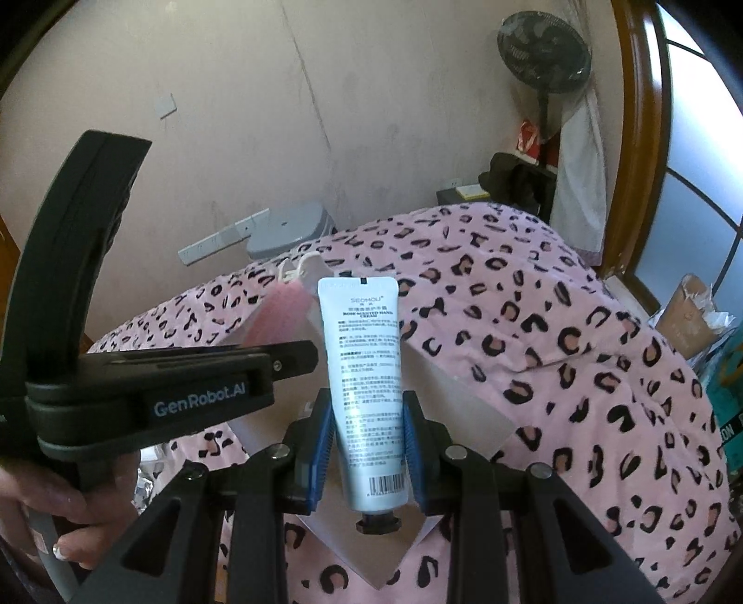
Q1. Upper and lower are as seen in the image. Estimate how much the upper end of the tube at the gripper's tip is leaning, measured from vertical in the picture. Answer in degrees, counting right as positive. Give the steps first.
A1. Ends: upper (358, 274); lower (378, 534)
Result: -5

